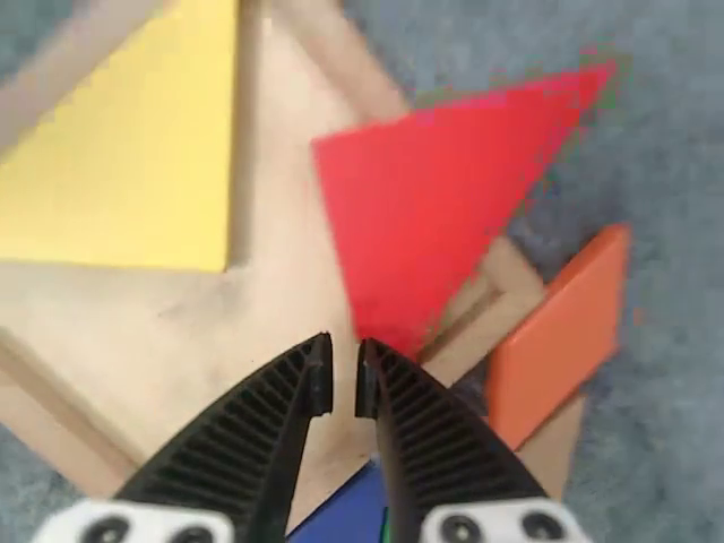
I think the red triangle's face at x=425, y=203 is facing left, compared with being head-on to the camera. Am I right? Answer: no
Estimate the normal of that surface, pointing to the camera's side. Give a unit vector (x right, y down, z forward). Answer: x=0.18, y=0.09, z=-0.98
